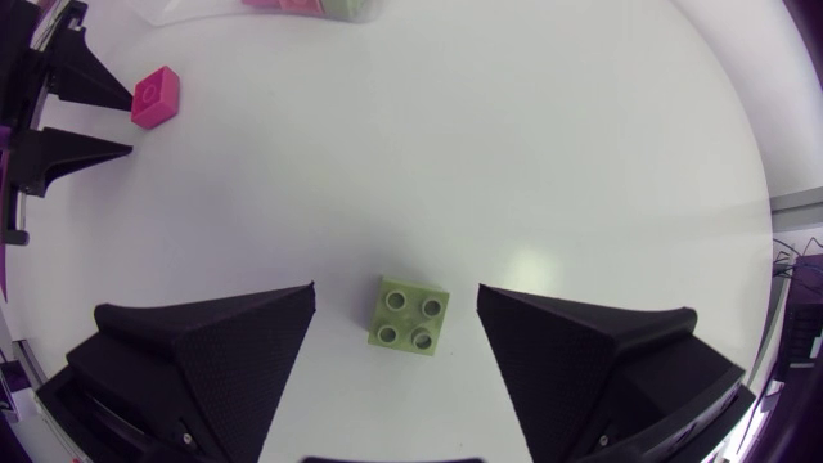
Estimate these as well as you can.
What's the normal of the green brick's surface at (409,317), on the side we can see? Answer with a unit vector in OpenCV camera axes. (-0.01, 0.00, -1.00)
